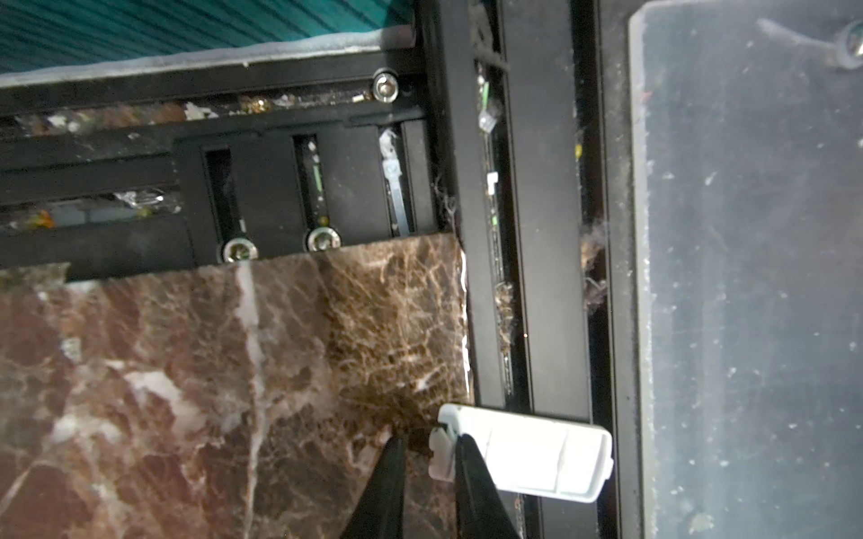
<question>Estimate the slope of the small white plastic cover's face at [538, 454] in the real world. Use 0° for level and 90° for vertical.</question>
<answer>2 degrees</answer>
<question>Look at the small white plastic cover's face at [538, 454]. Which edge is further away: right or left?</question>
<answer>the right edge</answer>
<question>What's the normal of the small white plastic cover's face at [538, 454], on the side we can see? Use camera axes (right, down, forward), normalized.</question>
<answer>(0.08, 0.04, -1.00)</answer>
